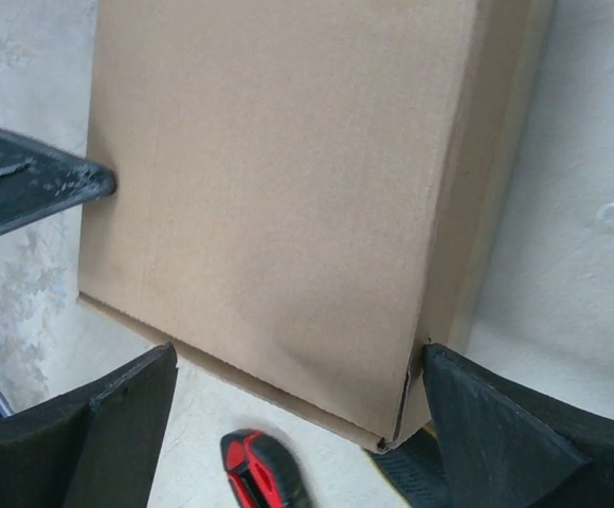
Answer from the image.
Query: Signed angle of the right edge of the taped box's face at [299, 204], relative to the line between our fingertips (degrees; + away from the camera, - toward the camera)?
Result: -36
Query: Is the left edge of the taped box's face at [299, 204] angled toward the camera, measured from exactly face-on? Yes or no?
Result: No.
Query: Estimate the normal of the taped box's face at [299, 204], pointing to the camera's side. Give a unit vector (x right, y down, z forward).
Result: [-0.58, 0.04, -0.82]
